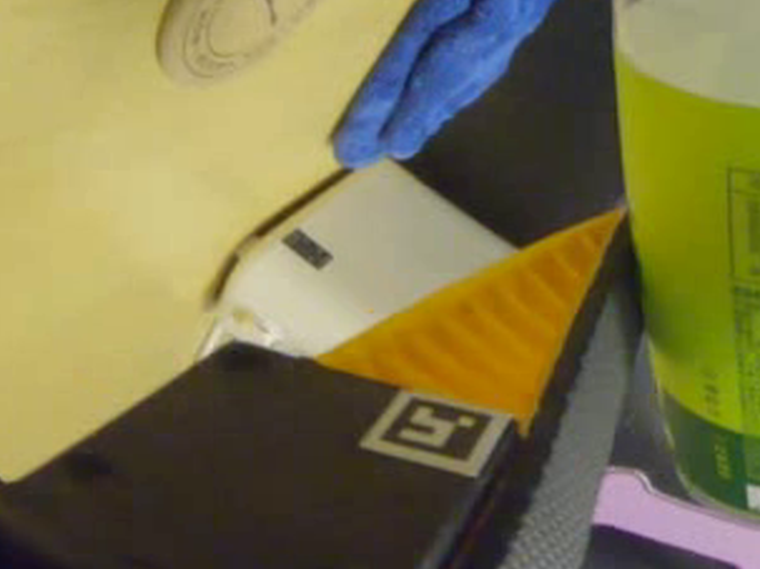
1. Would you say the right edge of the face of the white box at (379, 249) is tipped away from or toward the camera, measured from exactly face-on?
Away.
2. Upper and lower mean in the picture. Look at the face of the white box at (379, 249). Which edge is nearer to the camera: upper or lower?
Lower.
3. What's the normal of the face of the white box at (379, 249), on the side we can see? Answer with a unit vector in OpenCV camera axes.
(0.39, -0.56, -0.73)
